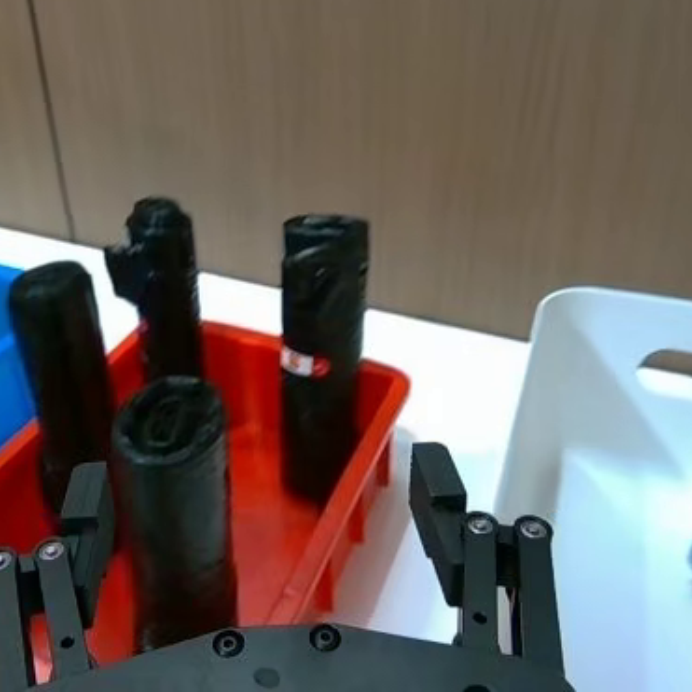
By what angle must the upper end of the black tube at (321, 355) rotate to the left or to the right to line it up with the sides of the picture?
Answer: Turn it 3 degrees to the left
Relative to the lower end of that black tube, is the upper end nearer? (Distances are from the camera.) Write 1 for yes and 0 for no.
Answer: 1
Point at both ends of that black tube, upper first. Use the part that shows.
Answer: (328, 216) and (313, 501)
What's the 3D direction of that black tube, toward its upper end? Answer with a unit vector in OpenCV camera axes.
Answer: [0.06, -0.89, -0.45]
